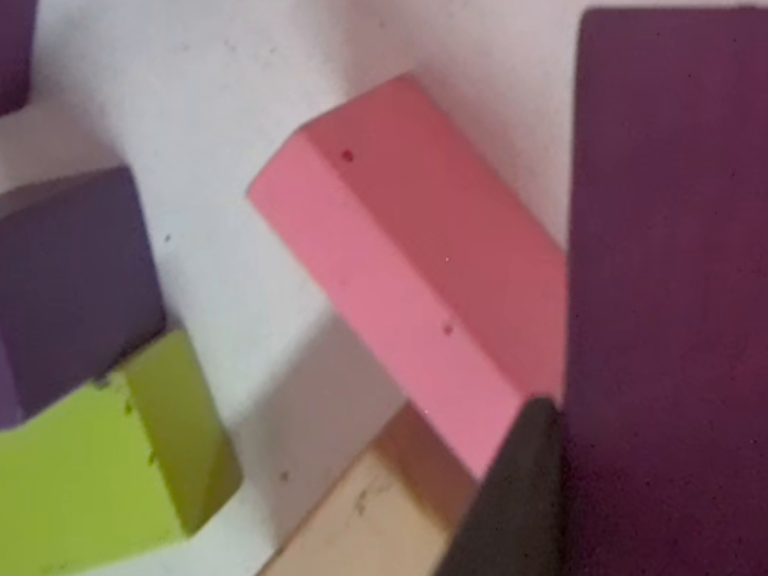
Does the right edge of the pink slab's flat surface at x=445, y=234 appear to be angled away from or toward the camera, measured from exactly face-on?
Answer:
Away from the camera.
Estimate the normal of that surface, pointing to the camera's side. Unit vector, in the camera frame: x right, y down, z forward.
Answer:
[0.50, -0.50, -0.70]
